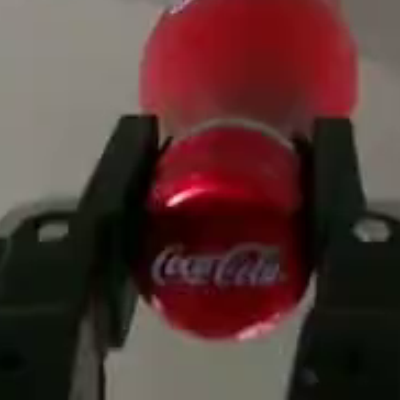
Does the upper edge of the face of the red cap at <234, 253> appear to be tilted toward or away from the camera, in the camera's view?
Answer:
toward
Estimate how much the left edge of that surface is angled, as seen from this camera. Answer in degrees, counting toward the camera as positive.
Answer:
-4
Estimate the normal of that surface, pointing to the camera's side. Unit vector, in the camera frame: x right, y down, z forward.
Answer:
[-0.10, 0.45, -0.89]
